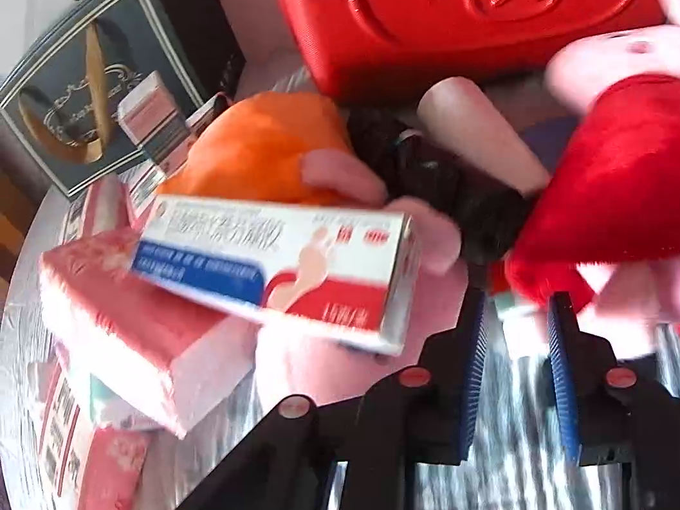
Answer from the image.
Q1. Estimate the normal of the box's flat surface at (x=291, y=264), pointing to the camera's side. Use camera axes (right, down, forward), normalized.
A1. (-0.43, -0.40, -0.81)

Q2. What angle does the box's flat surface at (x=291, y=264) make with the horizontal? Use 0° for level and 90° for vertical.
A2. 5°

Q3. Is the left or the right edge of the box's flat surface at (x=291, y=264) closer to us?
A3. the right edge

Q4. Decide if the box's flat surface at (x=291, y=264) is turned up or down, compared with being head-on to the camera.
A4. up

